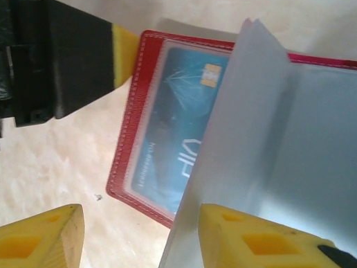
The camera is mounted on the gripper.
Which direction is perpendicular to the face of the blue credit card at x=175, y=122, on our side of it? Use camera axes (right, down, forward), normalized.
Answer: [-0.42, 0.03, -0.91]
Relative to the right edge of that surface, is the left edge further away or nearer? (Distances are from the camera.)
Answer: Further away
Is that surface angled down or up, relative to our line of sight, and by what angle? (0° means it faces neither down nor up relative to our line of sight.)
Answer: 0 degrees
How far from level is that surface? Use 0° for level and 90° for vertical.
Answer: 5 degrees
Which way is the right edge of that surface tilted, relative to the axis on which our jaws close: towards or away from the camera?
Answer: Towards the camera
